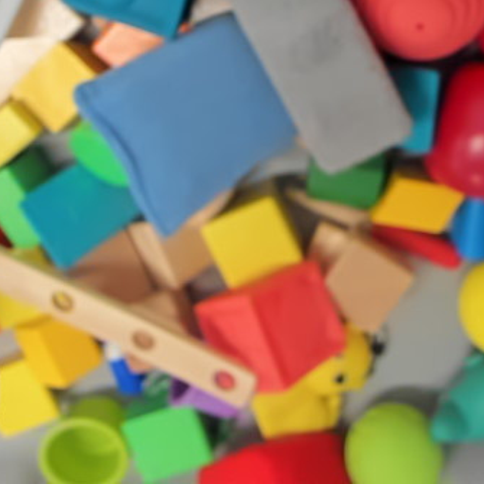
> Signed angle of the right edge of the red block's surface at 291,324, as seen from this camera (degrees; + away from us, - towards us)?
35
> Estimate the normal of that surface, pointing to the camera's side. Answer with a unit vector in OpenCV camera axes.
[0.51, -0.18, -0.84]
